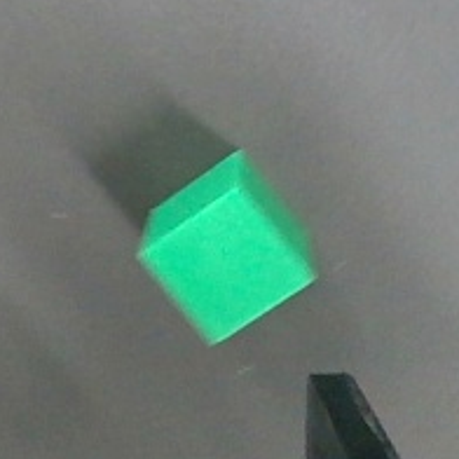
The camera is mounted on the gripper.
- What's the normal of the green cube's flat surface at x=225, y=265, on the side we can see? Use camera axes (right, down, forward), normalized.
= (0.03, 0.35, -0.94)
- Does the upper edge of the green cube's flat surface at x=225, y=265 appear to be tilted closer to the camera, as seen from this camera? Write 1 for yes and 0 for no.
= 1
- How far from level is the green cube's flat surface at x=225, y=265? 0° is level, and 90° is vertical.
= 2 deg.
